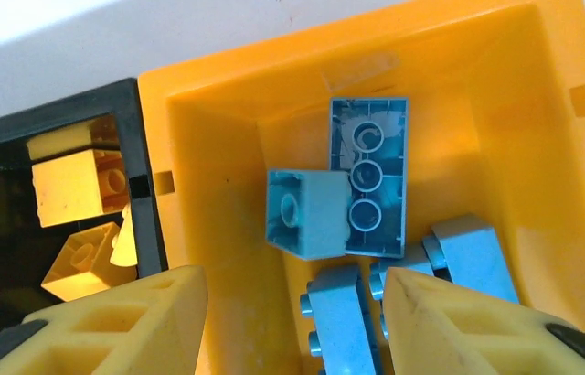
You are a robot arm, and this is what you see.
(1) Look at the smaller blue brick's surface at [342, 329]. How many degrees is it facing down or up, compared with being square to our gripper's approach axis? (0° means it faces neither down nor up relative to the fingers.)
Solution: up by 28°
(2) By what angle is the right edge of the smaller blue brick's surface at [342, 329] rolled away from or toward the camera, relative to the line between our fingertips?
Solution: toward by 14°
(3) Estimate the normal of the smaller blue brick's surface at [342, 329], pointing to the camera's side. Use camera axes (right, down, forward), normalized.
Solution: (-0.25, 0.06, -0.97)
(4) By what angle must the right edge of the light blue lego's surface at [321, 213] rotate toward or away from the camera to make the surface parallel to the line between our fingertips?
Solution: turn it toward the camera by 28°
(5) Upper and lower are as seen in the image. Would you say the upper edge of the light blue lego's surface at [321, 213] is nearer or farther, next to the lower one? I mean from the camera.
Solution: nearer
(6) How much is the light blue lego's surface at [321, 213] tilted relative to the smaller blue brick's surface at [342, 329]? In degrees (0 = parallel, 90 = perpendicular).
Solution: 42°
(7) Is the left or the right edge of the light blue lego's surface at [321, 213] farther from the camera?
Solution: right
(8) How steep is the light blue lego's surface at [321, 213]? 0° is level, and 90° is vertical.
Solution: 42°
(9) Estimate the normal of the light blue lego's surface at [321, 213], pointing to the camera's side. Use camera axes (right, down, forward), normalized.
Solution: (0.46, 0.09, -0.88)
